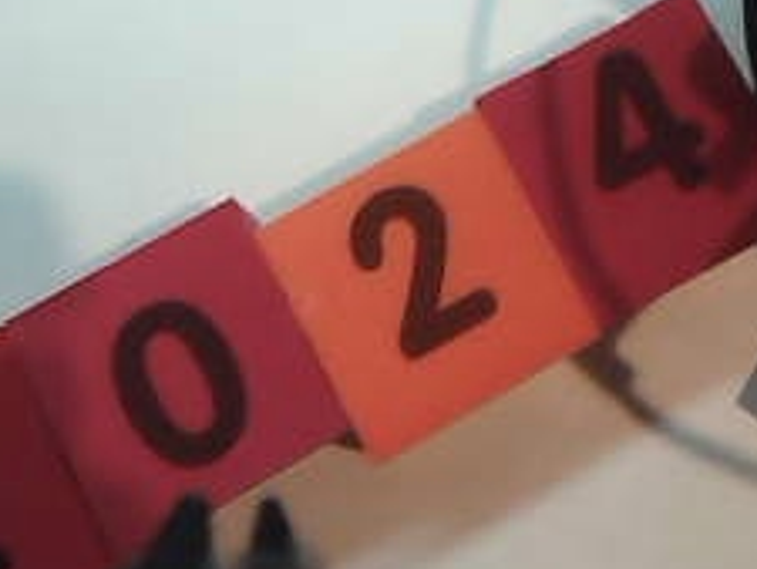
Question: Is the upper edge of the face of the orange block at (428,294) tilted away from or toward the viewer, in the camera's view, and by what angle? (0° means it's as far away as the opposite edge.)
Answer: 3 degrees away.

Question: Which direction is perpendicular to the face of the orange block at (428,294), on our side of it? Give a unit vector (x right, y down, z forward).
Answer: [-0.03, -0.05, -1.00]

